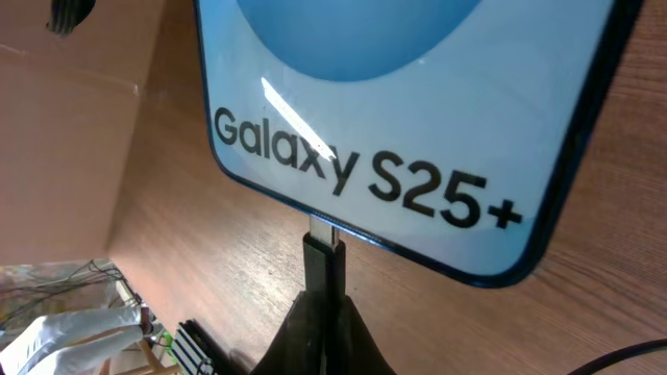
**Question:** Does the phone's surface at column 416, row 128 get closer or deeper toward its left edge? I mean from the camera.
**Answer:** Deeper.

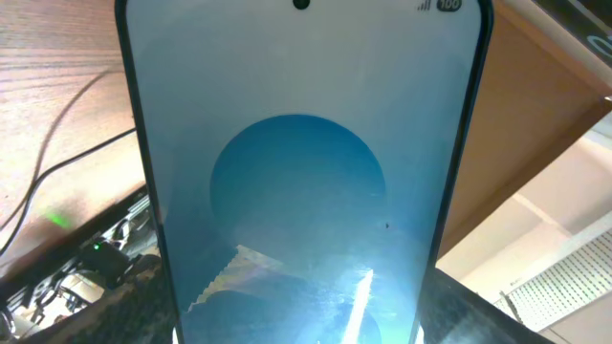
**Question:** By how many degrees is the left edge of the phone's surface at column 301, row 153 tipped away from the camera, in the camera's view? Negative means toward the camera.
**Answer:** 3

